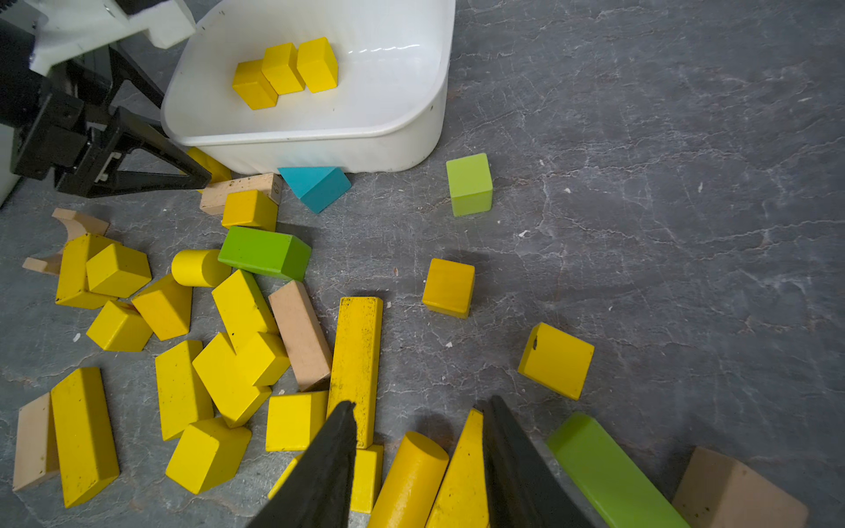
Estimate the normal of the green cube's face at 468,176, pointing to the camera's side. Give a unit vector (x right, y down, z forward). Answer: [-0.19, -0.31, -0.93]
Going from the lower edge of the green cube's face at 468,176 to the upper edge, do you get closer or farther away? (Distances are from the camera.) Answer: farther away
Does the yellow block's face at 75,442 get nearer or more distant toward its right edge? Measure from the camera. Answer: nearer
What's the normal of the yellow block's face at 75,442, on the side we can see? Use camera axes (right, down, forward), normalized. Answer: [-0.16, -0.31, -0.94]
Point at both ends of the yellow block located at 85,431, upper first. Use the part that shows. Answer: 77,369 and 93,497
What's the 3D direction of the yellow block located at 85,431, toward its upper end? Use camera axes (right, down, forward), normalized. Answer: [-0.56, -0.76, 0.34]
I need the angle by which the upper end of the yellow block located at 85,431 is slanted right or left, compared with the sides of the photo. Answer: left by 7°
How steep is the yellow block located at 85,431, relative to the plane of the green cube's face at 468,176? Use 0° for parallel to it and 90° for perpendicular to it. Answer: 1°
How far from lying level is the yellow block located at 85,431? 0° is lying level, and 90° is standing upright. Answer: 0°
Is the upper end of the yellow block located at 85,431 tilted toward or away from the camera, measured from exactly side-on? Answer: away from the camera
